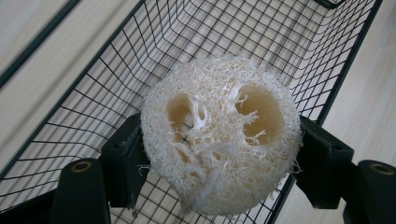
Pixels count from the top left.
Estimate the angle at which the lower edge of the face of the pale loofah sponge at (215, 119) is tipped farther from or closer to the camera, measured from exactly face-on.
15° closer
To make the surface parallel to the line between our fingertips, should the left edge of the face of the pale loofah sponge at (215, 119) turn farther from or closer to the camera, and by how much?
turn it 3° farther from the camera
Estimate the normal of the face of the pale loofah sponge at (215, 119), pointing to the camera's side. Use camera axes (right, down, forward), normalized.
(0.05, -0.29, -0.96)
